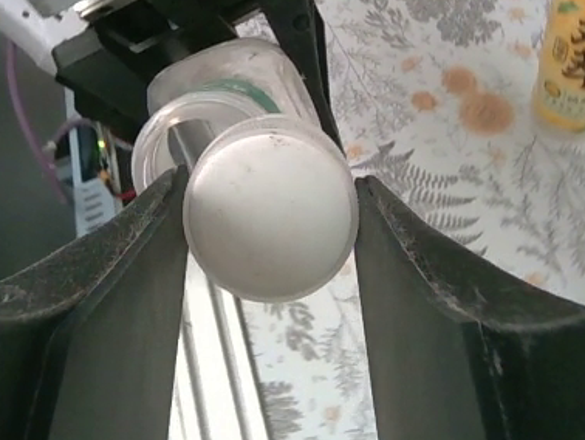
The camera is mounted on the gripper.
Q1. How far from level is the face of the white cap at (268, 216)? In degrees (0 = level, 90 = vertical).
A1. 42 degrees.

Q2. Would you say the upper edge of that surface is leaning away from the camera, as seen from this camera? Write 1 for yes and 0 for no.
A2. 0

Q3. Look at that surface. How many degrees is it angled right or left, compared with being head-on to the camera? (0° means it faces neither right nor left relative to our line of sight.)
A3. Left by 4 degrees.

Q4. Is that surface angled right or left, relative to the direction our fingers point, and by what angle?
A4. Left by 4 degrees.

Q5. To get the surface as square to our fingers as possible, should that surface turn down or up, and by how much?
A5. Turn it down by 43 degrees.

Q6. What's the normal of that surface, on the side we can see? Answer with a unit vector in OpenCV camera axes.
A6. (-0.03, 0.30, -0.95)

